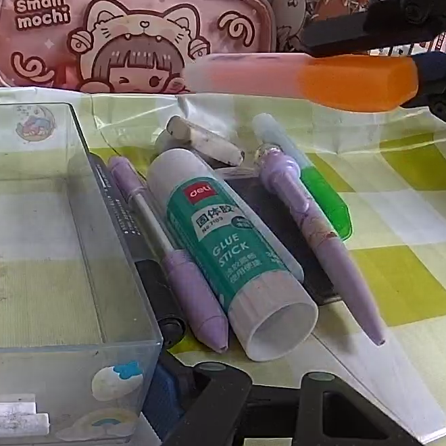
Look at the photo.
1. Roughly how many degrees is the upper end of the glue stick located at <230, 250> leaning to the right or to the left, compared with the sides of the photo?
Left by 35°
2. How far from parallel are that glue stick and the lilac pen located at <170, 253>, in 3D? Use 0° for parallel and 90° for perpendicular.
2°
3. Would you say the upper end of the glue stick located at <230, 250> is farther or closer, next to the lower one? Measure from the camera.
Farther
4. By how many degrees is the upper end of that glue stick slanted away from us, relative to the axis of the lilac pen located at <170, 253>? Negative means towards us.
-2
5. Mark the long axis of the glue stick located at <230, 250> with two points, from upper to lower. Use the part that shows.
<160, 155> and <294, 349>
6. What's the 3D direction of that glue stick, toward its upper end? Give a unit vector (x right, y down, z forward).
x=-0.44, y=-0.58, z=0.69
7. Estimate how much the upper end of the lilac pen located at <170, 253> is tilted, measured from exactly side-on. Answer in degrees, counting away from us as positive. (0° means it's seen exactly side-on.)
49
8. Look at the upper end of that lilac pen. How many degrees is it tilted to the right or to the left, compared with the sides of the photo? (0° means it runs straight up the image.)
Left by 29°
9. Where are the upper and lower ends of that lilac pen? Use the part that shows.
<113, 156> and <223, 352>
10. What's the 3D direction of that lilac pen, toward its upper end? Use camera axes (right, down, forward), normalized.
x=-0.43, y=-0.56, z=0.71
